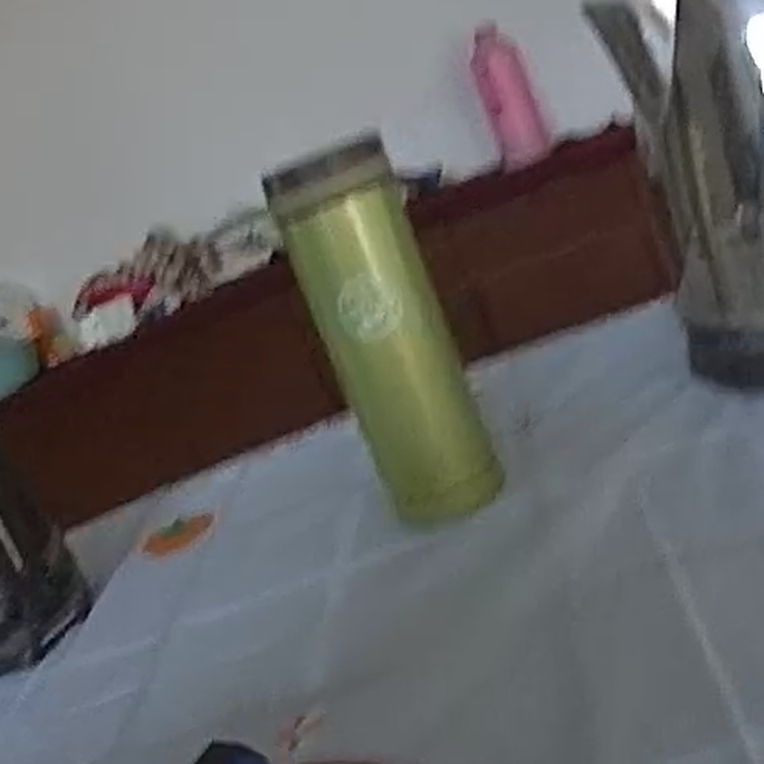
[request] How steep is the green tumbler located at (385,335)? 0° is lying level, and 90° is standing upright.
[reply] 87°
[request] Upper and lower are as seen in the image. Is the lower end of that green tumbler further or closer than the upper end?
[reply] further
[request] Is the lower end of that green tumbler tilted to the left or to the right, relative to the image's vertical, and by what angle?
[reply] 20° right
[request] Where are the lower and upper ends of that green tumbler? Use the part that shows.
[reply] (455,518) and (322,151)
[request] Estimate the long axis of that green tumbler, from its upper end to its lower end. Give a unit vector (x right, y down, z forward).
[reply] [0.35, 0.91, 0.22]
